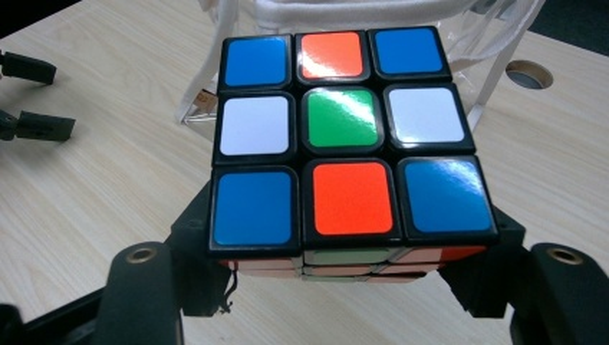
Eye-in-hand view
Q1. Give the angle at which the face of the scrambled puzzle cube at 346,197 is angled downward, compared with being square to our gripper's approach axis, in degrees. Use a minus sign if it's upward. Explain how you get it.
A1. Normal (right, down, forward): (-0.03, -0.41, -0.91)
Fingers: (-0.01, -0.31, 0.95)
Result: -42

